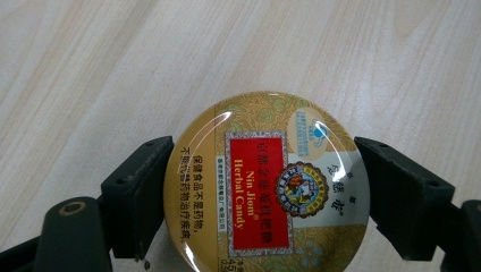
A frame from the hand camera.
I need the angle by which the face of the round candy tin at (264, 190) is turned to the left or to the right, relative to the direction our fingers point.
to the right by 2°
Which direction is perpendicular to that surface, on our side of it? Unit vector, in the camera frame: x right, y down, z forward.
x=0.03, y=-0.18, z=-0.98
